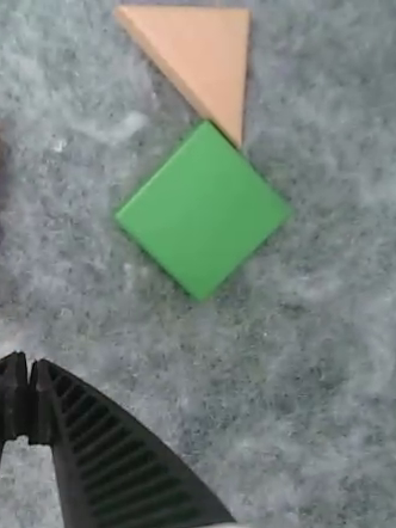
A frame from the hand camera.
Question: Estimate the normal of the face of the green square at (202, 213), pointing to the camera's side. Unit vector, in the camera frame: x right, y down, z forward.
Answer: x=0.30, y=0.13, z=-0.95

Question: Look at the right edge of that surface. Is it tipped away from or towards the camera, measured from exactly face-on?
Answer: Away from the camera.

